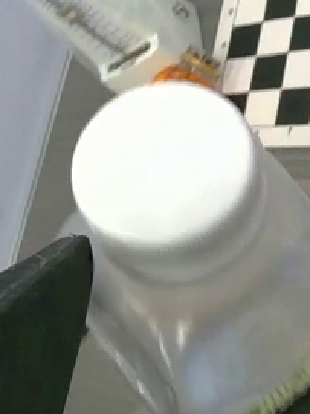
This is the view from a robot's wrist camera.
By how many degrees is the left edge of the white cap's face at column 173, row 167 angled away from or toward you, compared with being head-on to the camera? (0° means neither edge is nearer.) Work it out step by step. Normal (right, down, forward): [-0.25, -0.35, -0.90]
Result: 14° away
